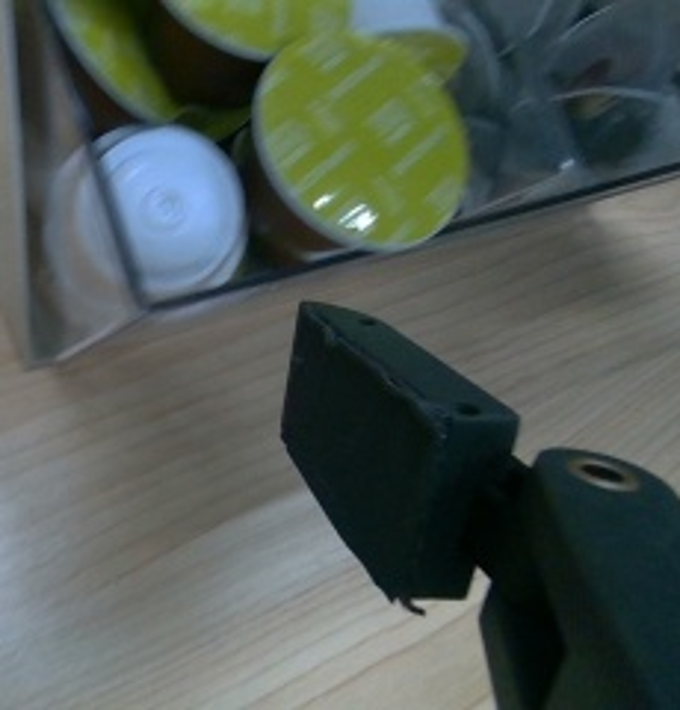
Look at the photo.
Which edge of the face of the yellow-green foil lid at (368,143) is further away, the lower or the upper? Upper.
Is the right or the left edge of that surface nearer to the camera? Left.
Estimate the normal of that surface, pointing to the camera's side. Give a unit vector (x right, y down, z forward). [0.57, -0.21, -0.79]
